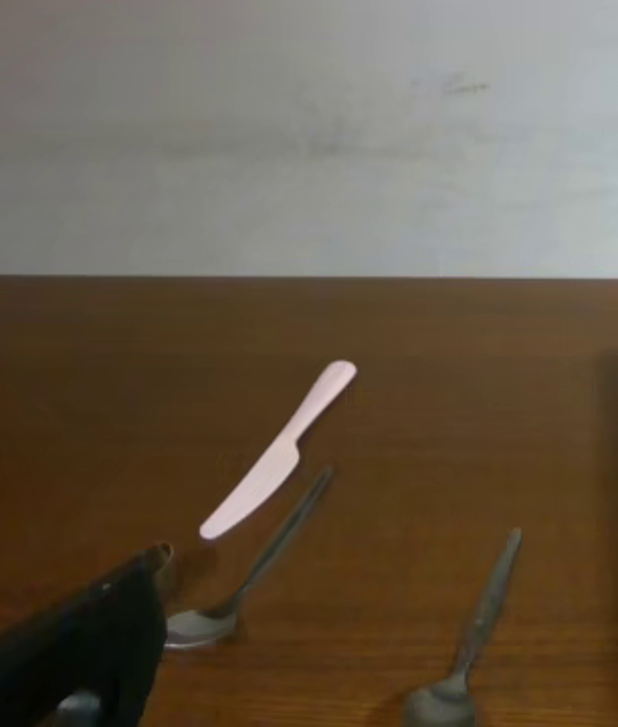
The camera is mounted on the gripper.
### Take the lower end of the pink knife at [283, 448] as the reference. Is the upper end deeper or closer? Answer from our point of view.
Deeper

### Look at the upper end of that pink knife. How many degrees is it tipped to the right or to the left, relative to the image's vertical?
Right by 36 deg

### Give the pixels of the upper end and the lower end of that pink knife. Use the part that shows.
[347, 360] and [213, 544]

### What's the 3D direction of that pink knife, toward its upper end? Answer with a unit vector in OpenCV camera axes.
[0.42, -0.52, 0.74]

